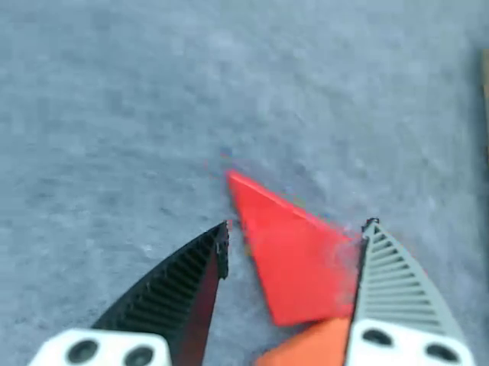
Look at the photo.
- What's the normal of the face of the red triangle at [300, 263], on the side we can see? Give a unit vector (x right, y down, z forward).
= x=-0.12, y=0.17, z=-0.98
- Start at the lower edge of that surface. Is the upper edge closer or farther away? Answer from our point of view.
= Closer
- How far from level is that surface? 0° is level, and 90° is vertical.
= 2°
